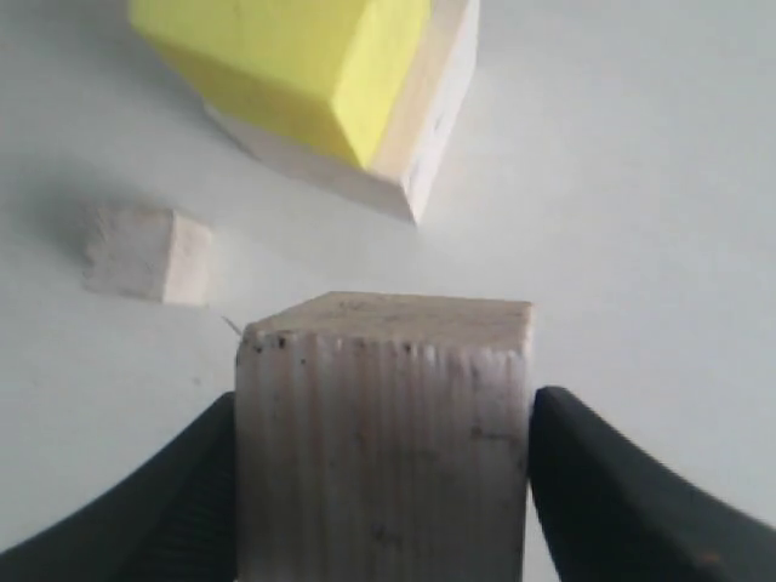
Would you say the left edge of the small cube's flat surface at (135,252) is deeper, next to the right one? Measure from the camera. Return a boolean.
True
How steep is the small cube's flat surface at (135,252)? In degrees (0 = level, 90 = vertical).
1 degree.
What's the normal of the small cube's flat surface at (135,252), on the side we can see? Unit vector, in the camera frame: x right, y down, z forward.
(-0.12, -0.03, -0.99)
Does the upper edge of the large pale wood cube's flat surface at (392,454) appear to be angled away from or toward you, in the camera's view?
Toward.
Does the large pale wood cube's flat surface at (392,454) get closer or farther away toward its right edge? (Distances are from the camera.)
Closer.
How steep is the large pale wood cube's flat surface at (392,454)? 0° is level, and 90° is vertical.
11 degrees.
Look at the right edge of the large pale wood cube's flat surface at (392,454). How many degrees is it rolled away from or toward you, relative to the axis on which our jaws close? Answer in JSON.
{"direction": "toward", "degrees": 13}
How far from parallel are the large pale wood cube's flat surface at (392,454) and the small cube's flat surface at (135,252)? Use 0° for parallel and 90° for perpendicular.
11 degrees.
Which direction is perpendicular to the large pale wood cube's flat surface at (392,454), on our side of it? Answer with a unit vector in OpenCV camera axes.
(-0.20, 0.15, -0.97)
